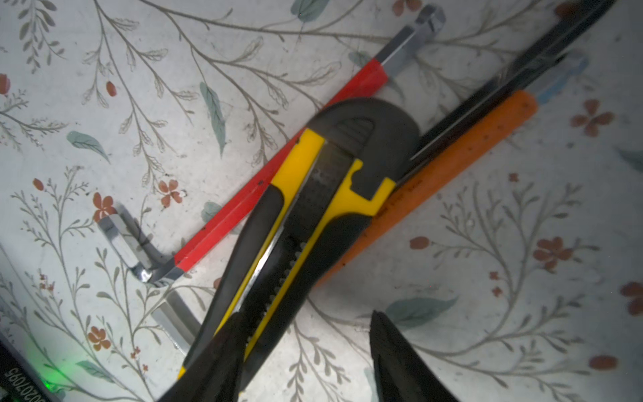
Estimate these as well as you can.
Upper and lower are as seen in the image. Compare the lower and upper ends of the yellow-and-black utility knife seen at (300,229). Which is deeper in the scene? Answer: Lower
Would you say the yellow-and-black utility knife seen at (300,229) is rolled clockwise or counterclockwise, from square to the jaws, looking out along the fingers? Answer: Clockwise
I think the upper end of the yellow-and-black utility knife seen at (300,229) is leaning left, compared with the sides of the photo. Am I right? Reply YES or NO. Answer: NO
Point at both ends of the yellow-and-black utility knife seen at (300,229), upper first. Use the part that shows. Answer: (387,99) and (193,388)
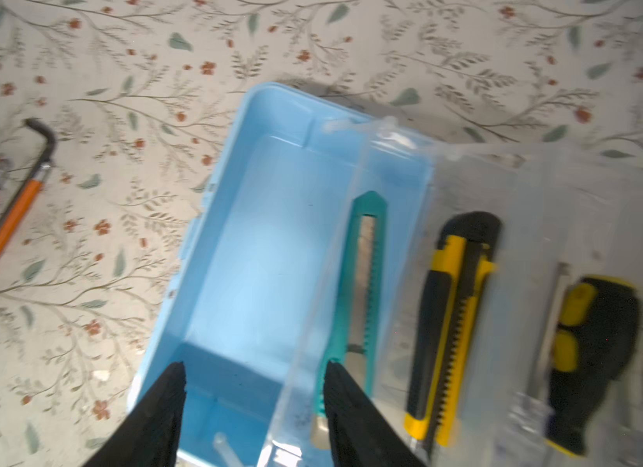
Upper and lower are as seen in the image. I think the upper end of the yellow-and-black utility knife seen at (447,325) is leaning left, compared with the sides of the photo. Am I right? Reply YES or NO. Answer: NO
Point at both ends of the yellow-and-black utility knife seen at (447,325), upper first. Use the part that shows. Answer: (469,210) and (423,453)
